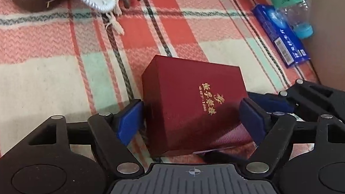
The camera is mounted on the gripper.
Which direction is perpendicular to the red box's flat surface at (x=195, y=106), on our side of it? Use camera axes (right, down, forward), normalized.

(0.39, -0.34, -0.86)

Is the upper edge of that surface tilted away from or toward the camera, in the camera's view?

Away

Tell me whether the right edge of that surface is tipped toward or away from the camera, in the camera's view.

Away

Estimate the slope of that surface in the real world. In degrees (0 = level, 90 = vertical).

4 degrees

